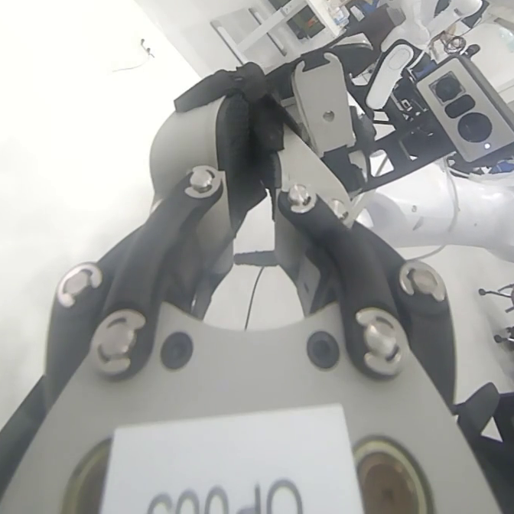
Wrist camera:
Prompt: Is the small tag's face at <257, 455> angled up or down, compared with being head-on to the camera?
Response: Up.

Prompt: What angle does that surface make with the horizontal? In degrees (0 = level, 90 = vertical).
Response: 48 degrees.

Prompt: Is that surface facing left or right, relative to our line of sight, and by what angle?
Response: Left by 1 degree.

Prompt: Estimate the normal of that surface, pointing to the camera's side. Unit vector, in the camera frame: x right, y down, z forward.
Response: [-0.02, -0.57, -0.82]

